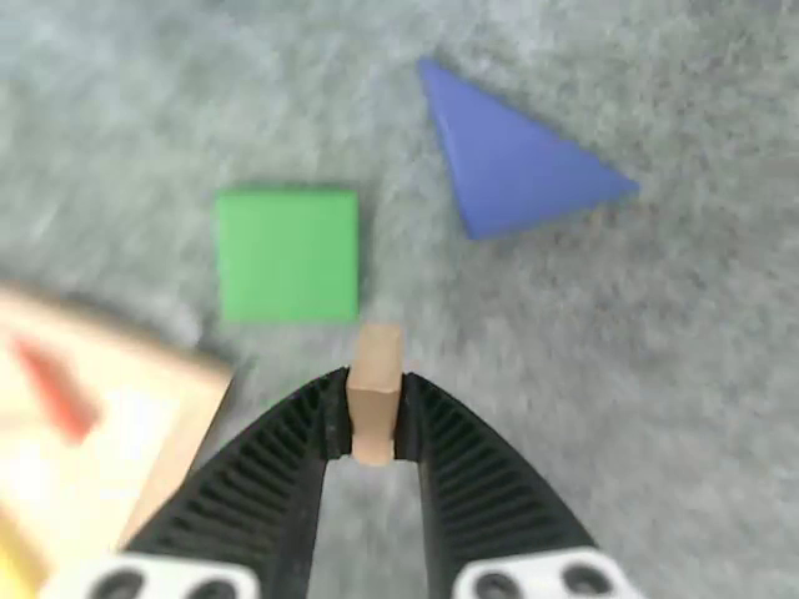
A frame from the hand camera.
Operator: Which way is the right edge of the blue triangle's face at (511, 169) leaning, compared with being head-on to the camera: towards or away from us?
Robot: Away
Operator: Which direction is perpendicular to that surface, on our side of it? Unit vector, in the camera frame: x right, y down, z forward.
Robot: x=0.11, y=0.31, z=-0.94
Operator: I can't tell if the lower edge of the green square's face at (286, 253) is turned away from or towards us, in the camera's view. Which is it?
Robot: Away
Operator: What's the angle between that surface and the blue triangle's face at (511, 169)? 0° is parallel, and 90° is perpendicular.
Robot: 2°
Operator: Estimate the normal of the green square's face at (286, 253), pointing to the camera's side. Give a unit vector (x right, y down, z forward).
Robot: x=0.10, y=0.28, z=-0.96
